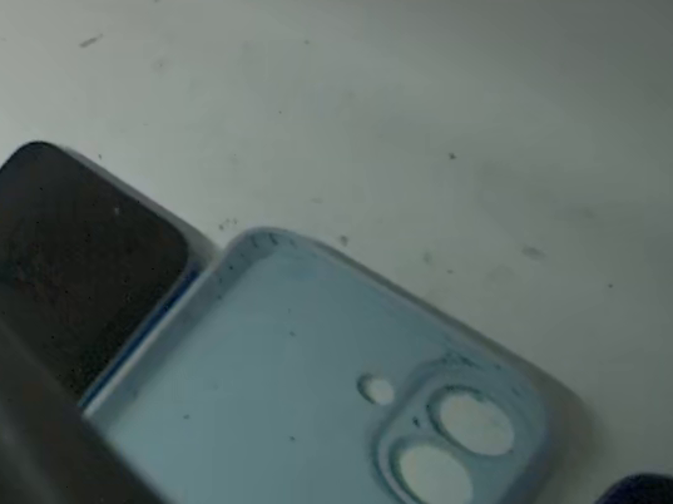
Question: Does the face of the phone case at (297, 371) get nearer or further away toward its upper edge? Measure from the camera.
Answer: further away

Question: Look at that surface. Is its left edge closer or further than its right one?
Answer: further

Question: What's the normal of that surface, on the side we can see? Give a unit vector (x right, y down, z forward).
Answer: x=-0.13, y=-0.51, z=-0.85

